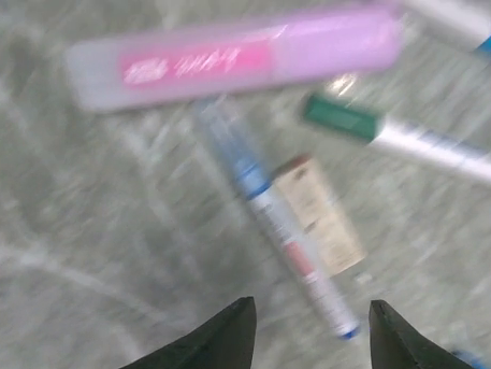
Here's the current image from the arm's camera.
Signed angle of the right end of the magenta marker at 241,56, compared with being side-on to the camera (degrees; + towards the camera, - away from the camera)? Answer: 3
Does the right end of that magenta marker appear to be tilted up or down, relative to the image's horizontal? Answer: Up
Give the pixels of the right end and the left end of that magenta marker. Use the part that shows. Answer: 399,32 and 71,83
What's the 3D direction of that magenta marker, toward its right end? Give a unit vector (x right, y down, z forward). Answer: (0.98, -0.18, -0.09)
